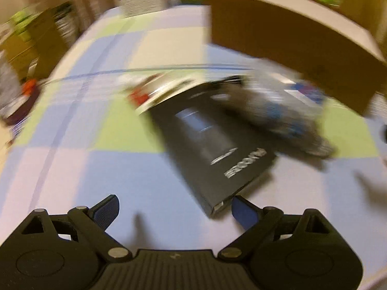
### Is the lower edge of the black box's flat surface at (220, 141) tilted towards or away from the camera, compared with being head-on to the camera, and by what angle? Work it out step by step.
Normal (right, down, forward): [-0.08, -0.42, -0.90]
Result: towards the camera by 26 deg

